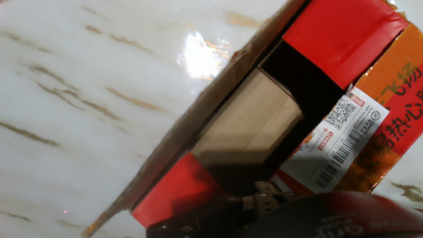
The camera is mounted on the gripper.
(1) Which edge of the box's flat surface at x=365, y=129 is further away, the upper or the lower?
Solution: Lower
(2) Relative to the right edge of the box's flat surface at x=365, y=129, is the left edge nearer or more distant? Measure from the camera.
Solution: Nearer
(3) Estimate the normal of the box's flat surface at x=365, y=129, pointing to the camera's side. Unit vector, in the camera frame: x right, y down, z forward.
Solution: [0.10, 0.12, -0.99]
